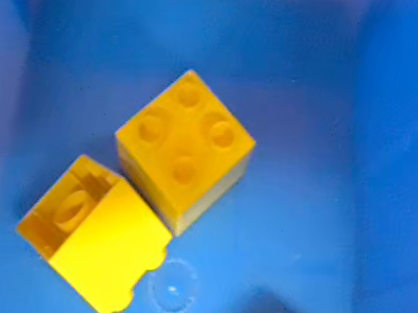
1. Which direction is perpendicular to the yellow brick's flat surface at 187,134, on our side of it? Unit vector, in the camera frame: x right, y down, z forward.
(0.08, -0.23, -0.97)
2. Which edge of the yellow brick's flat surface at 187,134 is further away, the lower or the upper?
upper
